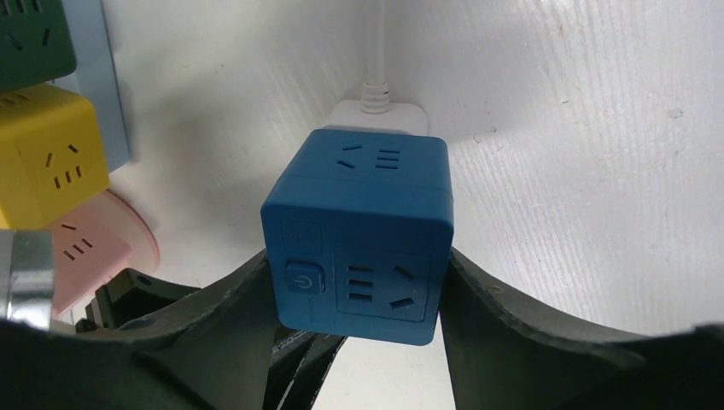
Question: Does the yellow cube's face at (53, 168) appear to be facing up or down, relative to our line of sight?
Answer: down

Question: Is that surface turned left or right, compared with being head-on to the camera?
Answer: right

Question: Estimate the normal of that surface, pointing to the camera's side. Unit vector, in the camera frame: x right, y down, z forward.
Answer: (0.94, 0.33, -0.10)

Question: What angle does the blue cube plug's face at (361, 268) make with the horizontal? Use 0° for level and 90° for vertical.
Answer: 7°

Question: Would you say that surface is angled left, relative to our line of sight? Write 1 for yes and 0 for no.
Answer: 1

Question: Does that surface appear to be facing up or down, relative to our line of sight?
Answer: down

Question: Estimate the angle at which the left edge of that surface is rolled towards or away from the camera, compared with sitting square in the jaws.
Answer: 7° away from the camera

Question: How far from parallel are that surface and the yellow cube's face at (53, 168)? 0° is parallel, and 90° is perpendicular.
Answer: 82°

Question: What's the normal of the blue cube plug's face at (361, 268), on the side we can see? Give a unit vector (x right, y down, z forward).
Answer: (-0.13, 0.52, -0.85)

